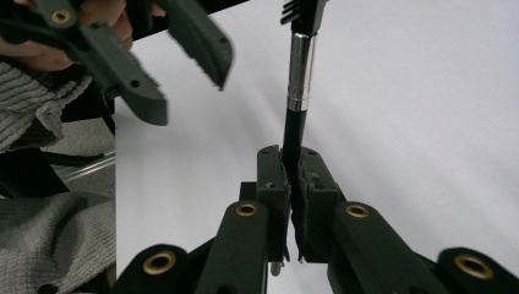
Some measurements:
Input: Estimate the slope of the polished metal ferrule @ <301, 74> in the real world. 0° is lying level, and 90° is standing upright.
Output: 71 deg
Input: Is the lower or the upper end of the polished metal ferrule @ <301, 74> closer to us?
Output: the upper end
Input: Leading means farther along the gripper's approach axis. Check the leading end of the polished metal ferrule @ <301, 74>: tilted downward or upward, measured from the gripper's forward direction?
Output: downward
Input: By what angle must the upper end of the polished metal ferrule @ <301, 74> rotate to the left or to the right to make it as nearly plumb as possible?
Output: turn it to the left by 12 deg
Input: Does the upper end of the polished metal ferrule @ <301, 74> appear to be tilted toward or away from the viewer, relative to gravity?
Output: away from the viewer
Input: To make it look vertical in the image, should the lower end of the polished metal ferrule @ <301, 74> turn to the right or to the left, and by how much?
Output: turn it to the right by 7 deg
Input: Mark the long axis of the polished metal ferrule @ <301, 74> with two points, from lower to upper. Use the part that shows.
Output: <297, 111> and <305, 34>
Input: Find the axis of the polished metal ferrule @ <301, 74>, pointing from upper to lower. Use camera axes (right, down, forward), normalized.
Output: (-0.01, 0.79, 0.61)
